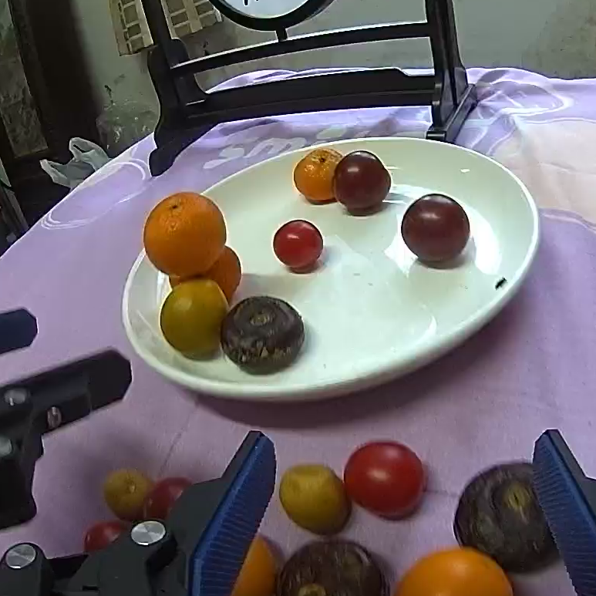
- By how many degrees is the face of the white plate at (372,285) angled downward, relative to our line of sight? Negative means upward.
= -50
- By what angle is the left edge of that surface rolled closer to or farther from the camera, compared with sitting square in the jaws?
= farther by 9°
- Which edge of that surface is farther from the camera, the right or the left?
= left
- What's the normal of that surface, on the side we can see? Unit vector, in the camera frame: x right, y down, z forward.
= x=-0.31, y=-0.73, z=-0.61
